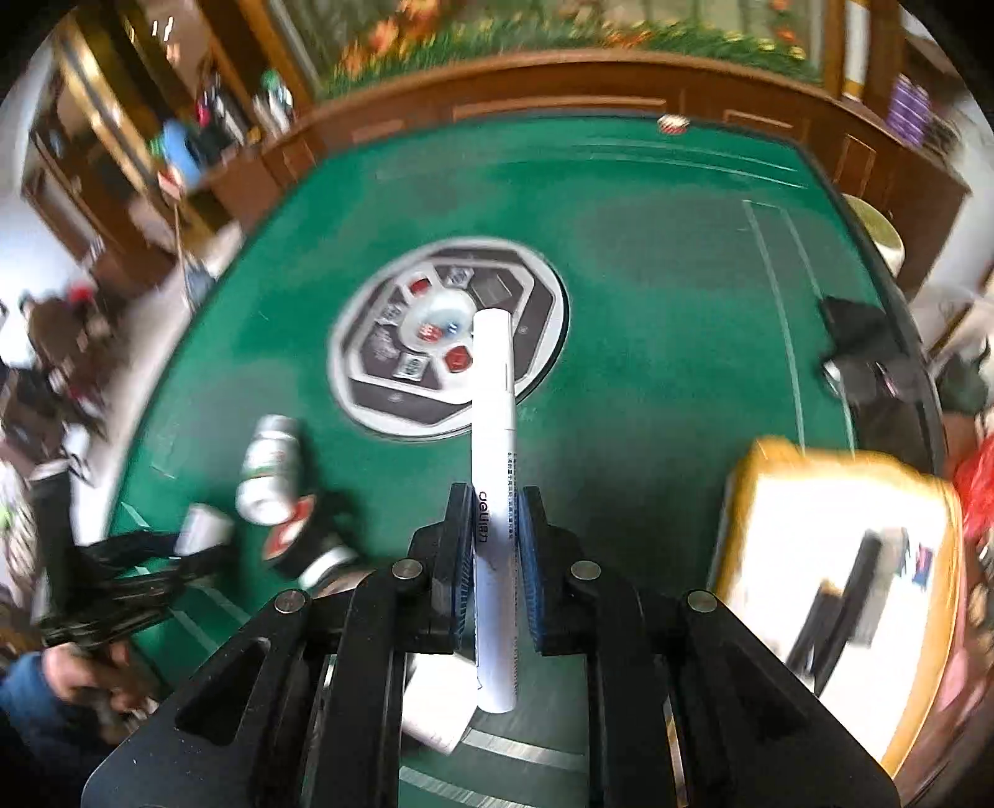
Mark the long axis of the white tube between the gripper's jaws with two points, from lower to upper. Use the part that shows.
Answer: x=496, y=712 and x=493, y=309
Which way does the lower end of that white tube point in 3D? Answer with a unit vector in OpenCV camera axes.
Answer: [0.01, 0.99, -0.16]
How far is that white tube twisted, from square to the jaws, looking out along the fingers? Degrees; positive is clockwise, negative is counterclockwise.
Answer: -1
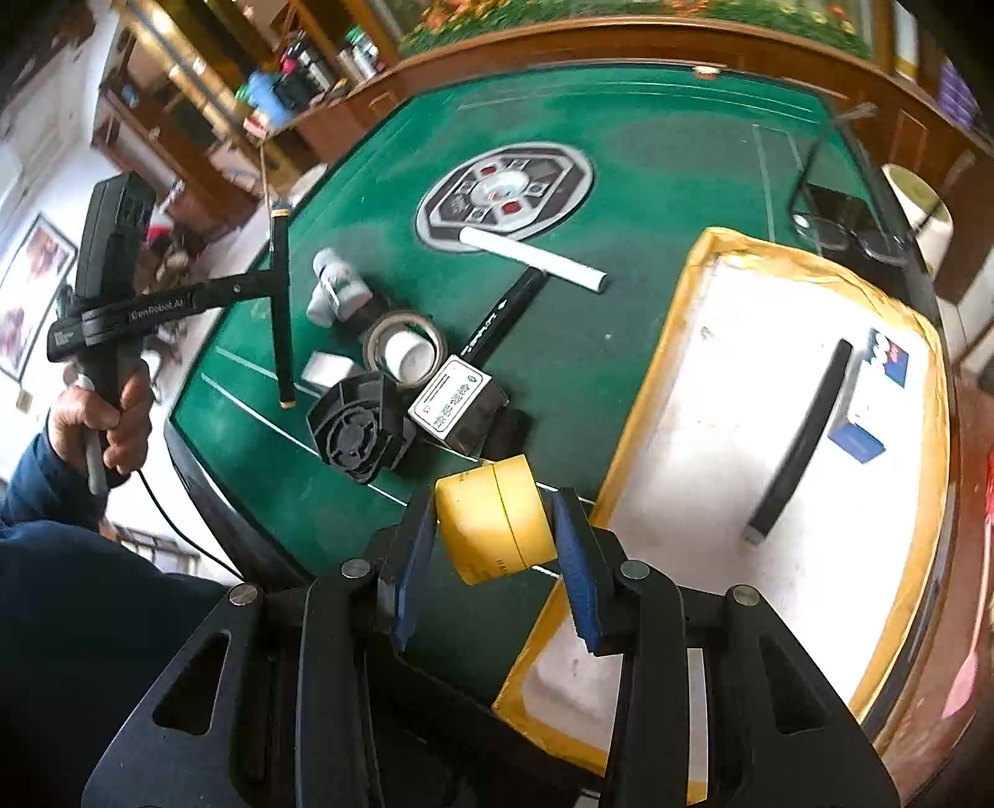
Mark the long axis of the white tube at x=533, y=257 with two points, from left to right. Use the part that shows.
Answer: x=459, y=233 and x=605, y=285
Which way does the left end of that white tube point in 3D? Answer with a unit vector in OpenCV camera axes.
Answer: [-0.71, -0.49, 0.51]
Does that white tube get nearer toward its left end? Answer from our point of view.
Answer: no
